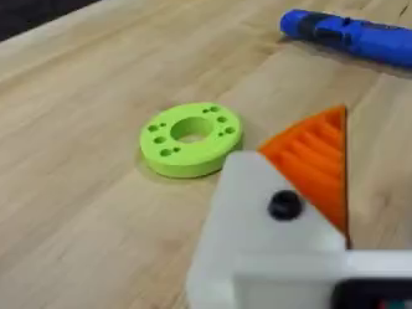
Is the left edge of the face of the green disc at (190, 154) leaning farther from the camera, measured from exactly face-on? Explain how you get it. Normal (right, down, forward): x=-0.14, y=-0.73, z=-0.67
Result: yes
